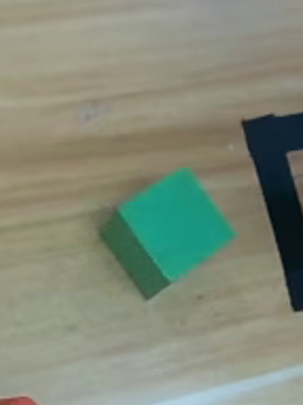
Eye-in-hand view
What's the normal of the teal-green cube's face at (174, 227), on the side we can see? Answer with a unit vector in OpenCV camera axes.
x=0.24, y=-0.30, z=-0.92

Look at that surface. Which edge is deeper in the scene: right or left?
Right.

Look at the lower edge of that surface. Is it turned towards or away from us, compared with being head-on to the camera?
Towards.

